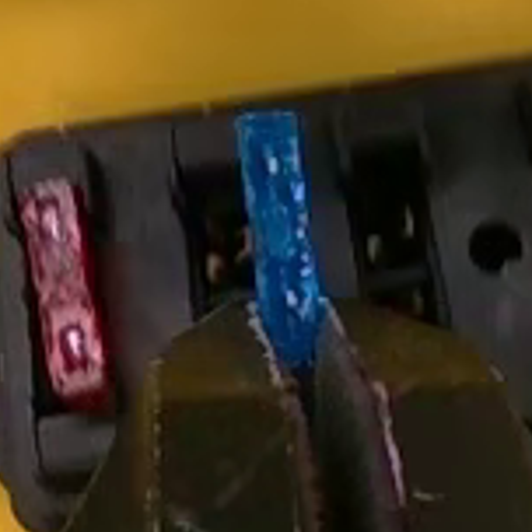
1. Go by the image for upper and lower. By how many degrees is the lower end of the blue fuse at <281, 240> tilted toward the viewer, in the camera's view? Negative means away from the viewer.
37
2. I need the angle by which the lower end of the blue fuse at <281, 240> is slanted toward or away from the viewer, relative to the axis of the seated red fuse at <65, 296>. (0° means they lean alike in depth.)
toward by 23 deg
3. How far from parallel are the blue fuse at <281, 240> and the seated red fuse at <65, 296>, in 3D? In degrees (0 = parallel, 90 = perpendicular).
23 deg
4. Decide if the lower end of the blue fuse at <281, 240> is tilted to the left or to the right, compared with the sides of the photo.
right
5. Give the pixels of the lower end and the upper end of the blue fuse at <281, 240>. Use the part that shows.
<301, 373> and <262, 107>
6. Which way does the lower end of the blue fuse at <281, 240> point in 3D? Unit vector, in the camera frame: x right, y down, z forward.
[0.11, 0.80, -0.59]
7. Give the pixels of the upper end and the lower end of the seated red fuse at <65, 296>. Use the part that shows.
<45, 178> and <84, 415>
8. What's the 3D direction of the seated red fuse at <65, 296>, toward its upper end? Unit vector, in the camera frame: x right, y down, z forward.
[-0.19, -0.96, 0.22]
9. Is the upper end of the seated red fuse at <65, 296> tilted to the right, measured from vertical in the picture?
no
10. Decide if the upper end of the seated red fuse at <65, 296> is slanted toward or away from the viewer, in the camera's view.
away
